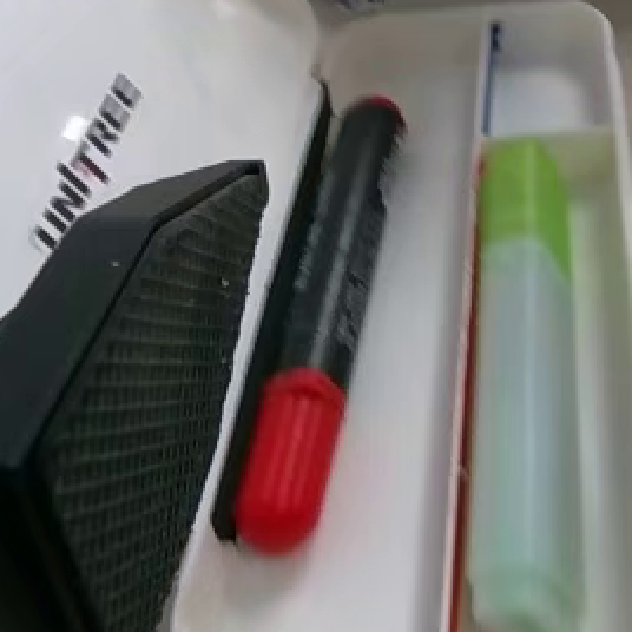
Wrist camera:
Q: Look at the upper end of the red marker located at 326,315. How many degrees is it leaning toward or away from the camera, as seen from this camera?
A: Away from the camera by 36°
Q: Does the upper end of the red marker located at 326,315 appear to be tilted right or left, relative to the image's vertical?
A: Right
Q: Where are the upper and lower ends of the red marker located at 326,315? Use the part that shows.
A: 376,98 and 272,553
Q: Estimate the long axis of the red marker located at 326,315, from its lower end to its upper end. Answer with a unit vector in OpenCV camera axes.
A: x=0.18, y=-0.81, z=0.55
